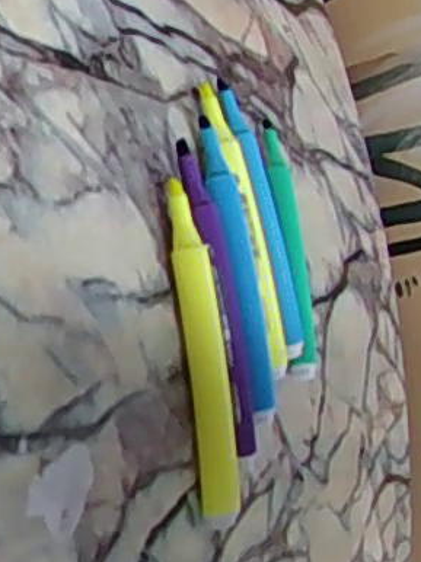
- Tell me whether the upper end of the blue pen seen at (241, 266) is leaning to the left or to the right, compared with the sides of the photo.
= Left
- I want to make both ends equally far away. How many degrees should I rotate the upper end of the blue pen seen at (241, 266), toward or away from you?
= Turn it toward me by 6°
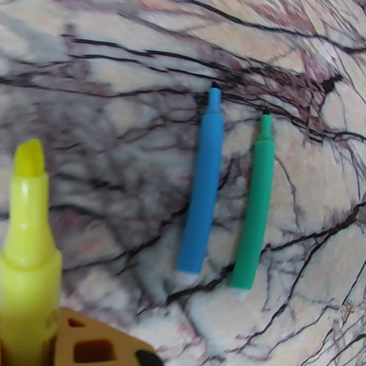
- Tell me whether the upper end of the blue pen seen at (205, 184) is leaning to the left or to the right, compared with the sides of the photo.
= Right
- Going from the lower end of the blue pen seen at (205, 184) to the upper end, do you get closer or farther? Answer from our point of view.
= Farther
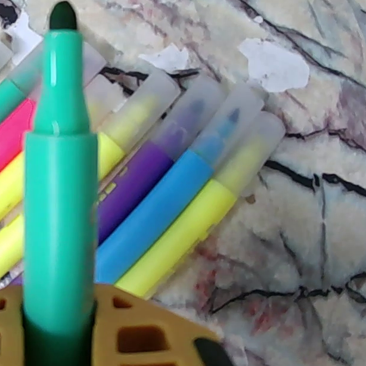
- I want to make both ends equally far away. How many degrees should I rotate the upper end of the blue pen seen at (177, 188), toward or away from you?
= Turn it toward me by 4°
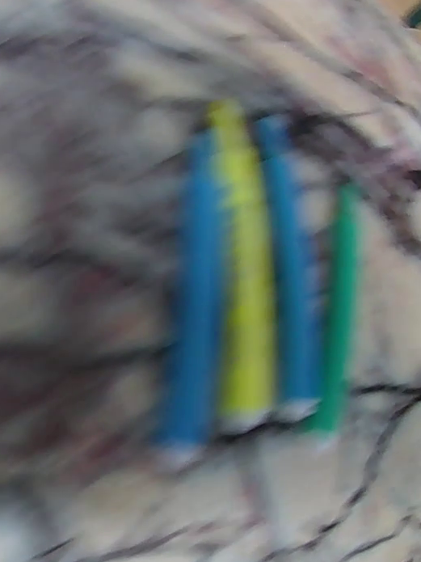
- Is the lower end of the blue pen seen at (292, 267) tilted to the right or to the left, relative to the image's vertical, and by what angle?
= Right by 5°
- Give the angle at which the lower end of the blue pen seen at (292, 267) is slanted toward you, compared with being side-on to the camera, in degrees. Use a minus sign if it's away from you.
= 17
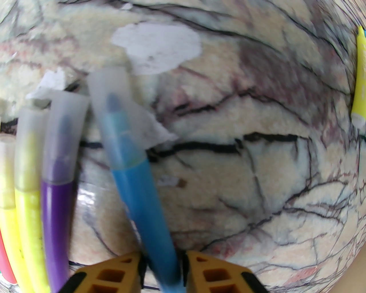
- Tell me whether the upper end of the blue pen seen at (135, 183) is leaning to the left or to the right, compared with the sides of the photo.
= Left
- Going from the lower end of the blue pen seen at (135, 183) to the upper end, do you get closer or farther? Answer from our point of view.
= Closer
